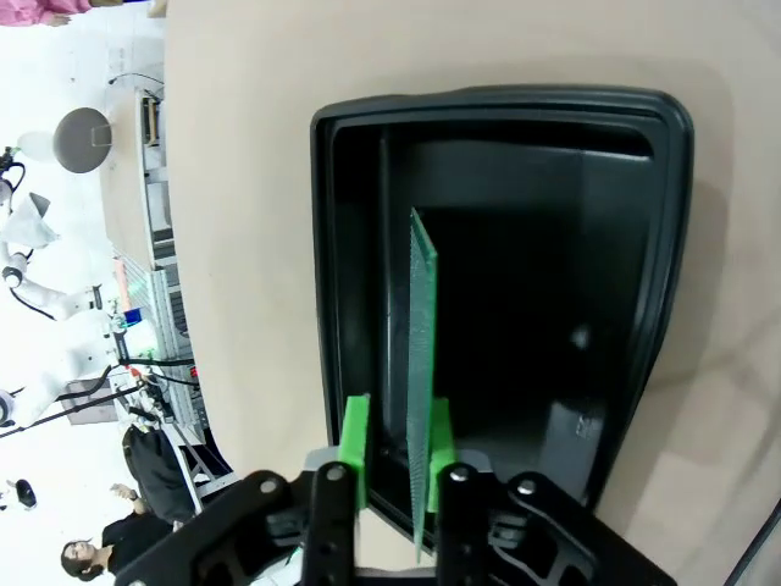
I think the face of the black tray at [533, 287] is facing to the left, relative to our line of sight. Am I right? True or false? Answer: true
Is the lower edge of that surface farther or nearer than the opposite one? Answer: farther
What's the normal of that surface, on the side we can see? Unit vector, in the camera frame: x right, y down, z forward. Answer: (-0.72, 0.22, -0.65)
